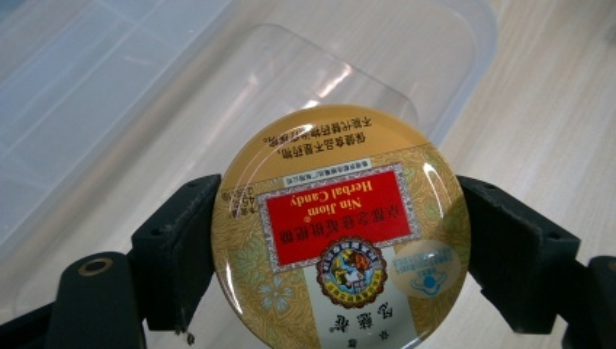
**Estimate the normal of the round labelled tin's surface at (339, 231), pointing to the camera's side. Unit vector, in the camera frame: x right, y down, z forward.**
[0.03, -0.14, -0.99]

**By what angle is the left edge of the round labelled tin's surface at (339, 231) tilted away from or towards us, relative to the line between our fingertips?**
Towards us by 2 deg.

